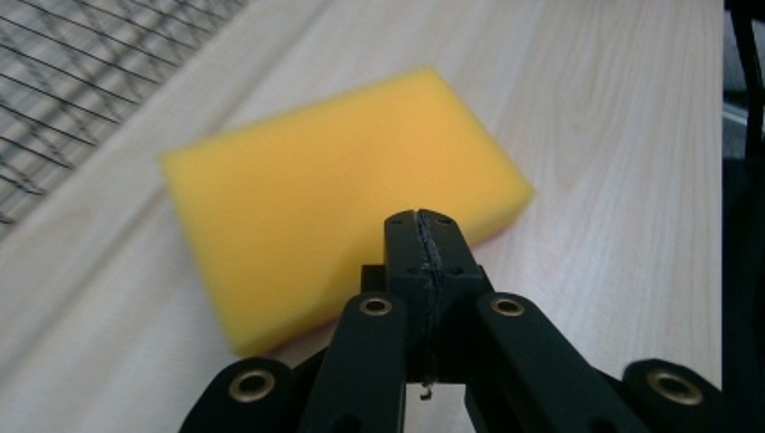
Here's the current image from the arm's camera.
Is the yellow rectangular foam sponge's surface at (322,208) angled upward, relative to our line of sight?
Yep

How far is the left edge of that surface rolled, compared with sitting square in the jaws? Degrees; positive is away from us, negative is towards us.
-6

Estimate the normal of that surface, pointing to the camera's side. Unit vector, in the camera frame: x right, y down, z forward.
(0.10, -0.44, -0.89)

